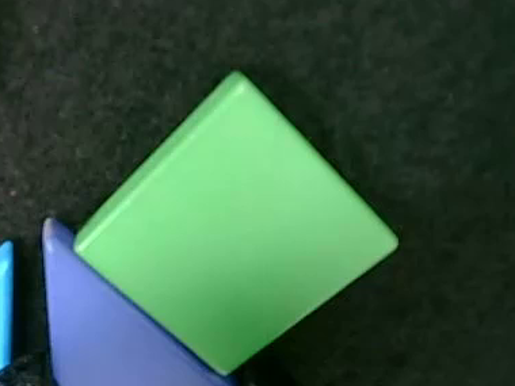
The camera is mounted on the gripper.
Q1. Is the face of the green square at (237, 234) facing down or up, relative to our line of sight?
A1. Down.

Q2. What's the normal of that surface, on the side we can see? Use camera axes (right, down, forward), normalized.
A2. [0.15, 0.38, -0.91]

